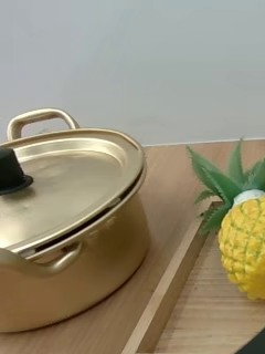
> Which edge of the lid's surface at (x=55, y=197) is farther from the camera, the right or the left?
Left
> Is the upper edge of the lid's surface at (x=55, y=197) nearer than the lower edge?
No
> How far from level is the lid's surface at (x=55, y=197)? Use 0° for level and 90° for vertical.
7°
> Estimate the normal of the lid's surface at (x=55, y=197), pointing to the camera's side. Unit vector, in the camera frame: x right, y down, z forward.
[-0.24, -0.82, -0.52]
